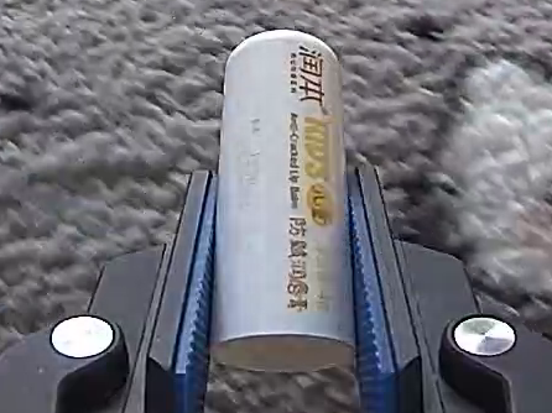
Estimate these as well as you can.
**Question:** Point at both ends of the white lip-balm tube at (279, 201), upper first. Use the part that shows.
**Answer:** (285, 30) and (274, 371)

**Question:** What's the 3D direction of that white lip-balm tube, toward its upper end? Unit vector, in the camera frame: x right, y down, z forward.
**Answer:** [0.03, -0.87, 0.49]

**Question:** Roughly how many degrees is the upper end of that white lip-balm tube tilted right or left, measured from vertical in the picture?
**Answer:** right by 2°

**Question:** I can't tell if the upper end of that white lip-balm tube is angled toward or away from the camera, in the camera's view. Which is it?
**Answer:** away

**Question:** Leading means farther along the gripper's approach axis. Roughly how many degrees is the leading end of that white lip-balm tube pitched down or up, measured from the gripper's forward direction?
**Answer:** up by 30°

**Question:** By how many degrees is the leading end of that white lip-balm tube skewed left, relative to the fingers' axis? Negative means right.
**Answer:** -2

